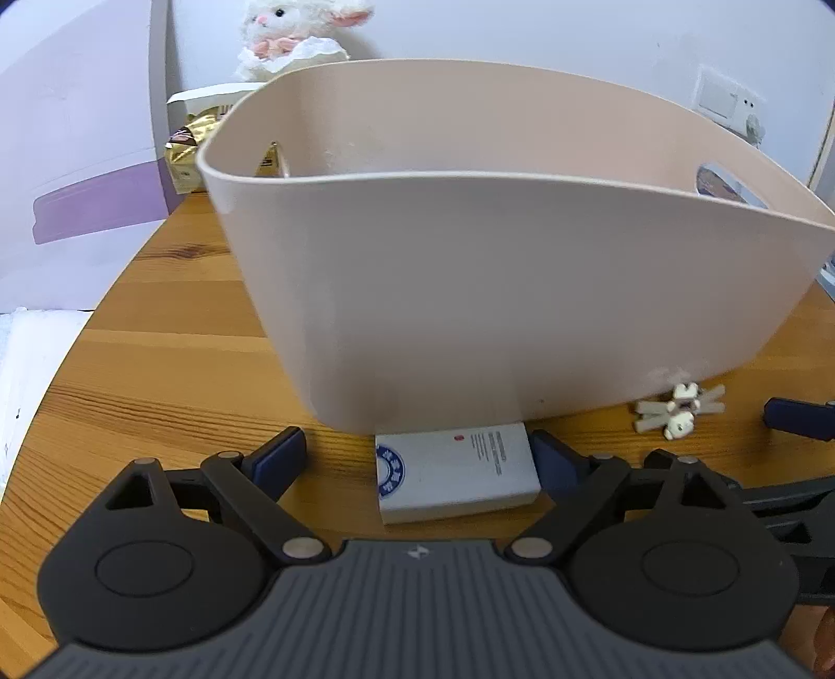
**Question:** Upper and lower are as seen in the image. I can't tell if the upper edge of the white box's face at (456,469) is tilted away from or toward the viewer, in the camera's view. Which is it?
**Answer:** away

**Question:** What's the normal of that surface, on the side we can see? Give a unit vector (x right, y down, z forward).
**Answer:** [-0.02, -0.67, -0.74]

